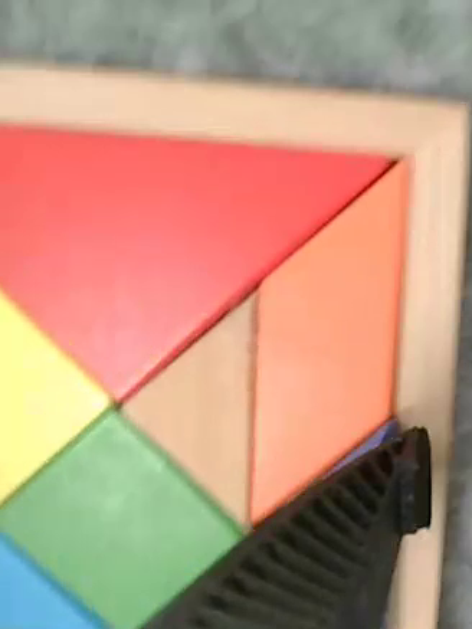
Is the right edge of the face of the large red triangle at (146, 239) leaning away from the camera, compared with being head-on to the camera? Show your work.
Normal (right, down, forward): [-0.34, 0.10, -0.93]
Result: Nope
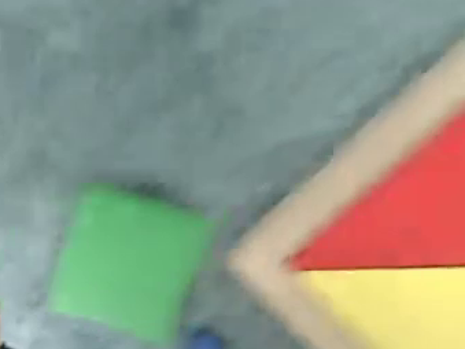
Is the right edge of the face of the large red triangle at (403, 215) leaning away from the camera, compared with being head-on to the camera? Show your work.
Normal (right, down, forward): [0.24, 0.16, -0.96]
Result: Yep
